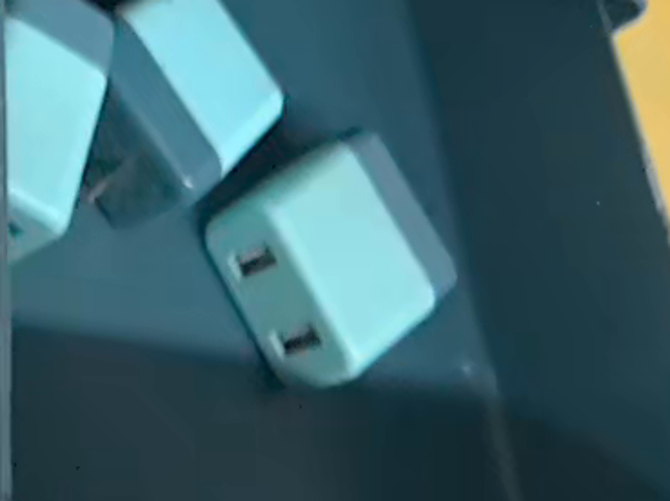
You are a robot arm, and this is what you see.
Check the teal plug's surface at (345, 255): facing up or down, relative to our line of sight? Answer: Up.
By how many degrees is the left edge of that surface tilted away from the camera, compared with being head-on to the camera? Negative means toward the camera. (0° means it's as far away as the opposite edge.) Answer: -43
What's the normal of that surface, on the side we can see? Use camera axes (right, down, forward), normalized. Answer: x=0.66, y=-0.23, z=-0.72
